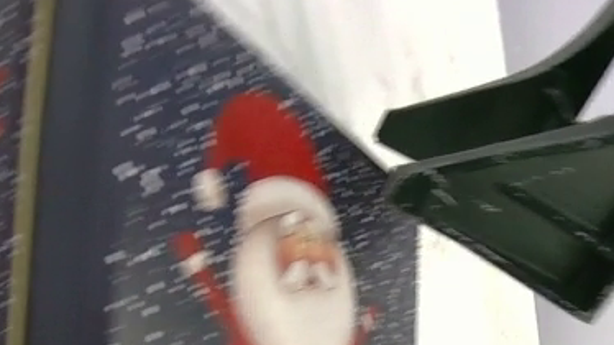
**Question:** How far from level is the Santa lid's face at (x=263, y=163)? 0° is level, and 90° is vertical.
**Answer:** 1°

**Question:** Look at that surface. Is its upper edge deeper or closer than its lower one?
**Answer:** Deeper

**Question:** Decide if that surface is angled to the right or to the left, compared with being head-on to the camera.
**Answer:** Right

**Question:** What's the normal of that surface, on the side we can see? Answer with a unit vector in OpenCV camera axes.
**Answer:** [0.85, -0.17, -0.50]

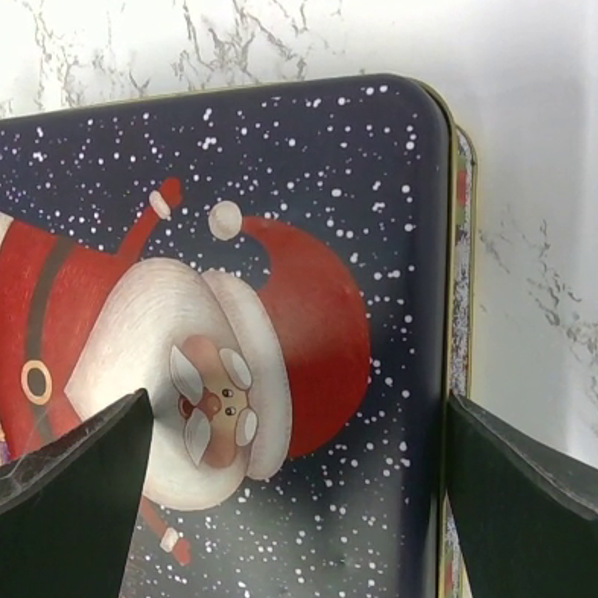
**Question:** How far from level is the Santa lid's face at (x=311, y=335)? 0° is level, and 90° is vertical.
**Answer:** 7°

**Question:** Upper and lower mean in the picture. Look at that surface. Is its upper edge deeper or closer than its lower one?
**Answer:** Closer

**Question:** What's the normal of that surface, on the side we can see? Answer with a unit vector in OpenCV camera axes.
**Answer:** [-0.41, 0.09, -0.91]

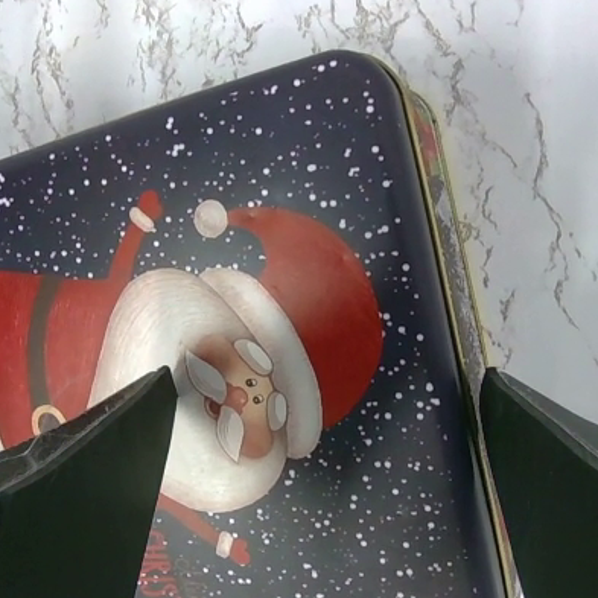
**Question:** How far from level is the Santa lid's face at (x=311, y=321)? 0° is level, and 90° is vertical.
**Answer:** 3°

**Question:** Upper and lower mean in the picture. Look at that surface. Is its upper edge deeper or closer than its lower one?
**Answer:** Closer

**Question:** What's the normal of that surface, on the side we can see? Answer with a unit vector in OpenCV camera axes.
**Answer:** [-0.35, 0.16, -0.92]

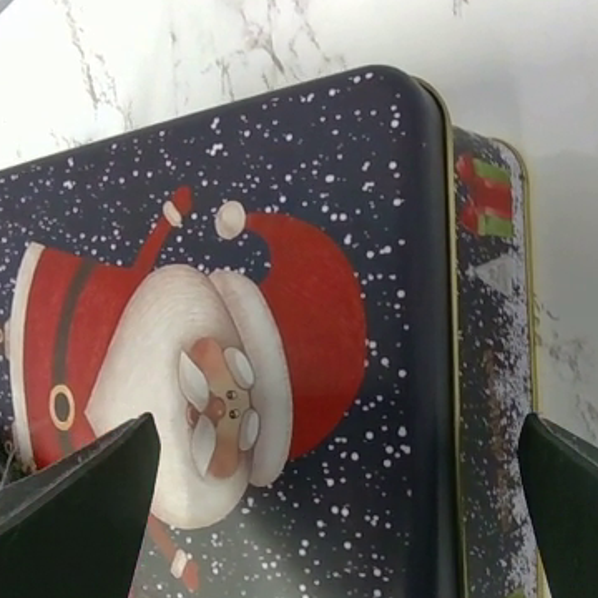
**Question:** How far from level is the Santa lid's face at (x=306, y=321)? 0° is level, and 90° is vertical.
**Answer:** 10°

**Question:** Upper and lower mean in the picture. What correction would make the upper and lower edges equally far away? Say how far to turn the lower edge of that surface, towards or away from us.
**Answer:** Turn it away from us by 1°

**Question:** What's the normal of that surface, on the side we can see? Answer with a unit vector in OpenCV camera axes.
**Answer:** [-0.60, -0.04, -0.80]

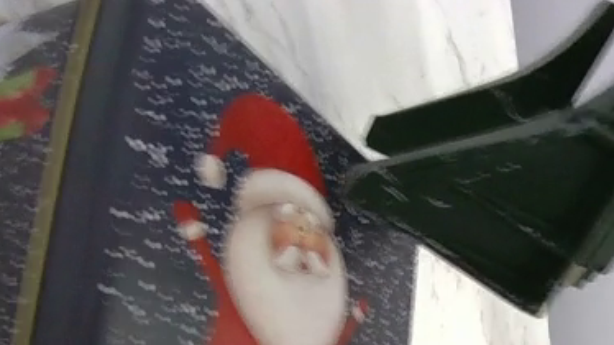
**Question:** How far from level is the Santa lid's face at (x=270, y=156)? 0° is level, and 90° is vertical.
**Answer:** 0°

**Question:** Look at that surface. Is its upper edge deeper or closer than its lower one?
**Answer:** Deeper

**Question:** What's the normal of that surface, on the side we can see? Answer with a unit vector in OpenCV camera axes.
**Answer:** [0.83, -0.17, -0.53]

